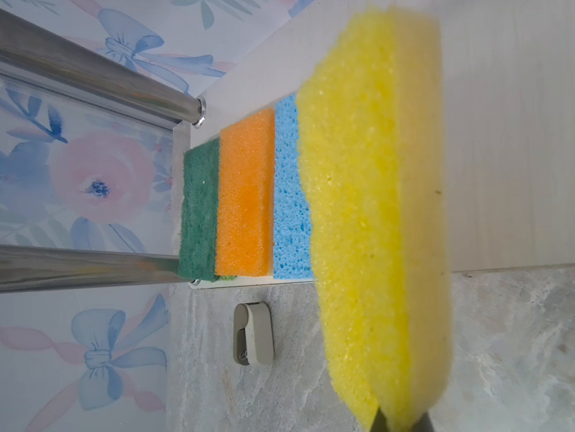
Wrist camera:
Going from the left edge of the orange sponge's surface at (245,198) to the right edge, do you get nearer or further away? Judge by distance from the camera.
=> nearer
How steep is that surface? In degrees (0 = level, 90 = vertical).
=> 1°
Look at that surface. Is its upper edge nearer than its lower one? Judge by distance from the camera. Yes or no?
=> no
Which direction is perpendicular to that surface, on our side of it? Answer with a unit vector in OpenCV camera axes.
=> x=-0.80, y=-0.13, z=-0.58
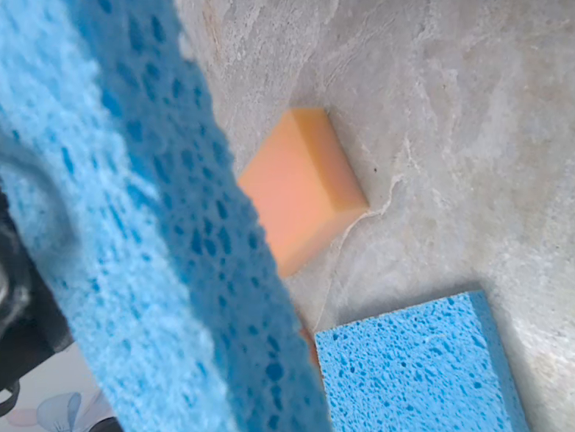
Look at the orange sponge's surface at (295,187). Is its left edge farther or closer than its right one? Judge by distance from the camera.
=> farther
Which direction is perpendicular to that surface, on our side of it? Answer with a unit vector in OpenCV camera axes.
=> x=-0.79, y=0.12, z=-0.60
